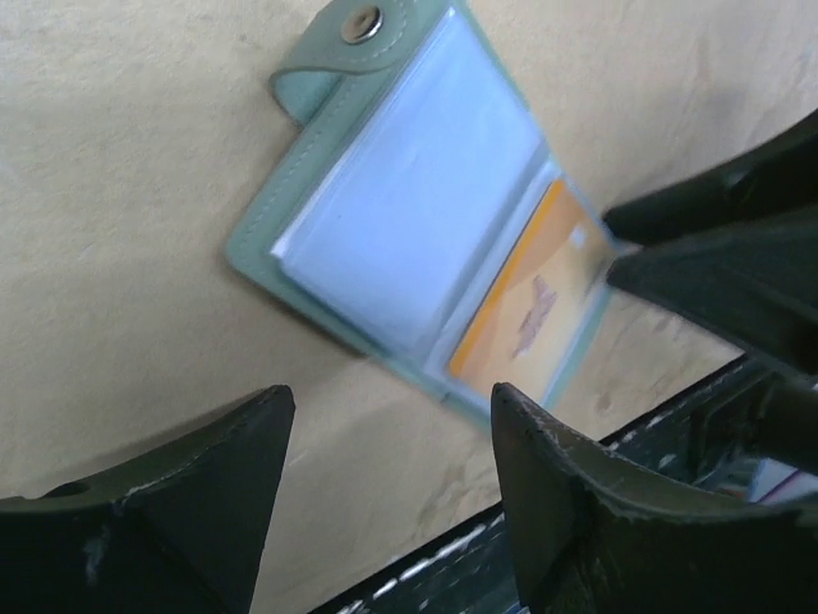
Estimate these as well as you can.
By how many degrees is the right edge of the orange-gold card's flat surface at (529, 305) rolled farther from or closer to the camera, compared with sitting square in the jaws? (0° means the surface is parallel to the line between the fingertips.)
34 deg farther

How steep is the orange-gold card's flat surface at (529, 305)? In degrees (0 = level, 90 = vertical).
3 deg

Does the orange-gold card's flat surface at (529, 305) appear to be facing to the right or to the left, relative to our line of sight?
Right

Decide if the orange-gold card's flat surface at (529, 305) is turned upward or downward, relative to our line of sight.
Down

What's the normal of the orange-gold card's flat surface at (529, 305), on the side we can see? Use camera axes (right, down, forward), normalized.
x=0.56, y=0.18, z=-0.81

